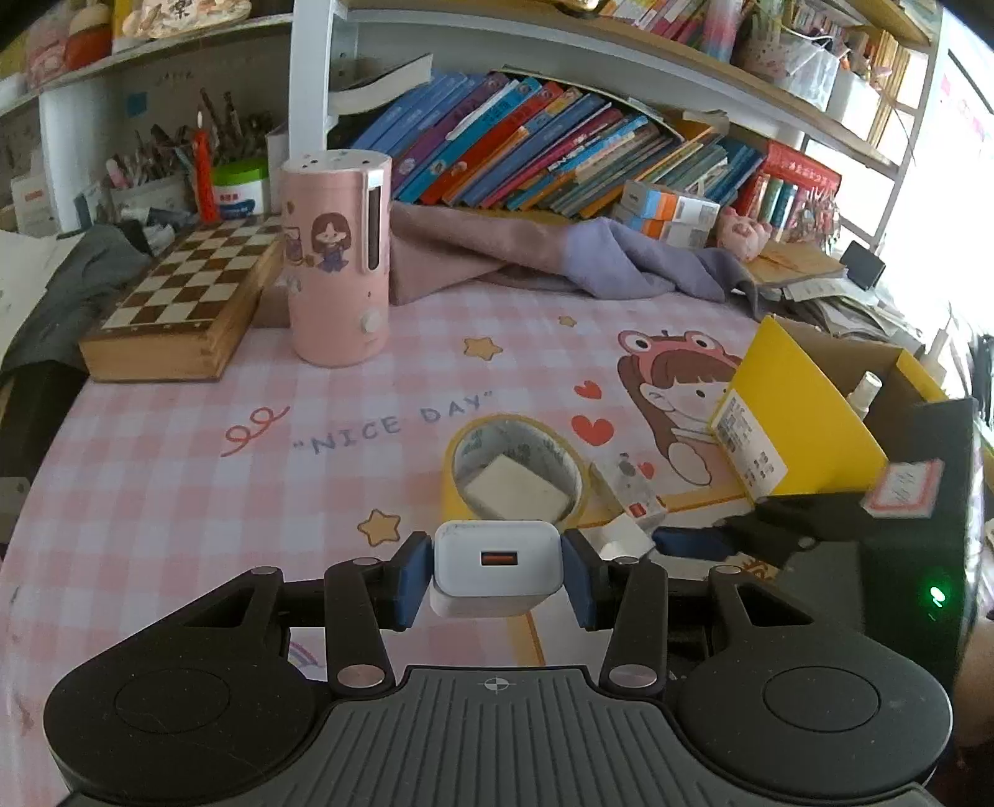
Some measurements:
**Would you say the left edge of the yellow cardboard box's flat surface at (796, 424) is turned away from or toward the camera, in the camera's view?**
Away from the camera

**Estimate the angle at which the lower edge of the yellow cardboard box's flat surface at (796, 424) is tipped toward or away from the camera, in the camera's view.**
1 degree toward the camera

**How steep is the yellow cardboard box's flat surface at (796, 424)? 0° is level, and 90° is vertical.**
89 degrees

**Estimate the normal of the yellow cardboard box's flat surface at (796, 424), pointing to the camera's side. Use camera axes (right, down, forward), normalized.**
(-0.98, -0.02, -0.22)

